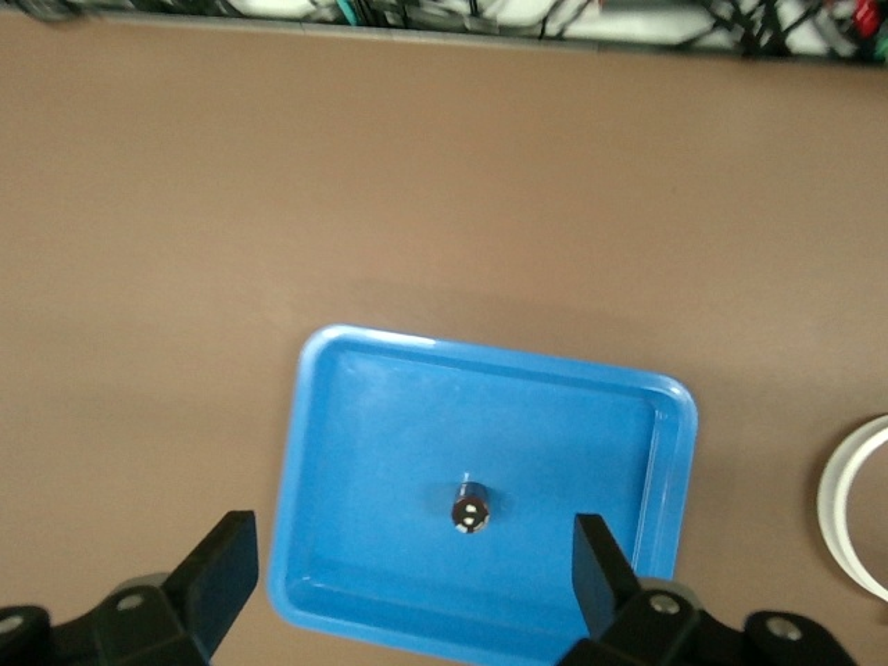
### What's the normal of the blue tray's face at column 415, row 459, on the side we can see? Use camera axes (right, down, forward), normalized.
[-0.08, -0.01, -1.00]

